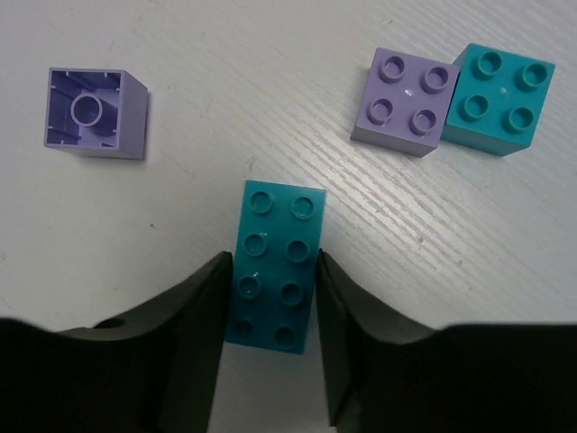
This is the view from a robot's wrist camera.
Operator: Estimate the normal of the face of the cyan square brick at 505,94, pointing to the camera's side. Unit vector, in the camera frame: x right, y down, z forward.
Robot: (-0.10, -0.01, -0.99)
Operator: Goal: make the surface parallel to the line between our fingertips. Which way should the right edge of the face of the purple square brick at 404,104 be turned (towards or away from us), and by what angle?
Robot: turn it away from us by 5°
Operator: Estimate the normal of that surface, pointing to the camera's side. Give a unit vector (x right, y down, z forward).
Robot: (-0.09, 0.00, -1.00)
